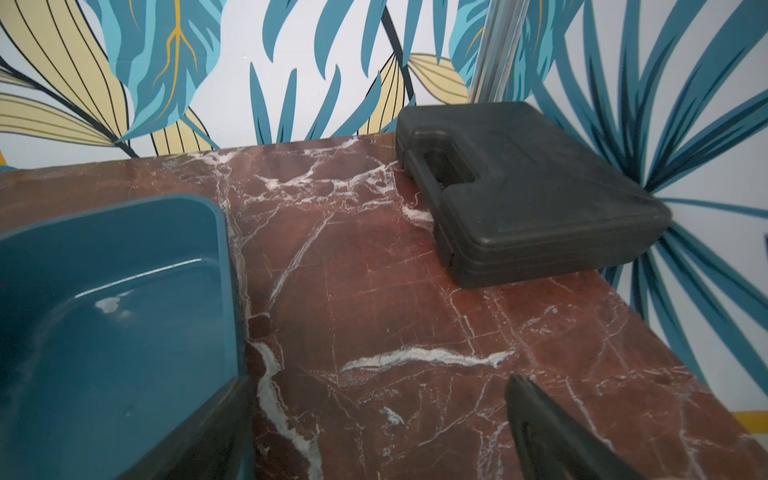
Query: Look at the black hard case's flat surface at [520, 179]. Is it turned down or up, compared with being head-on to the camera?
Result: Up
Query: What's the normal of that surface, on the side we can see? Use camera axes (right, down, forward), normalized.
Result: x=0.04, y=-0.68, z=-0.73
